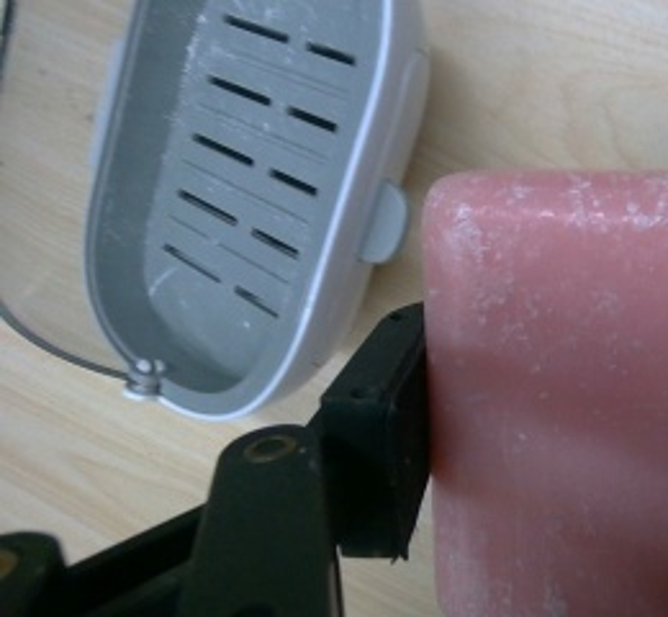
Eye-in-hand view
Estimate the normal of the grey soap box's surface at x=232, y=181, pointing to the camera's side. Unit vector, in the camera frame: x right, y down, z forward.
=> (-0.66, 0.03, -0.75)
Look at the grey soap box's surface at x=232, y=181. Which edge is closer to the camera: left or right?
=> The right edge.
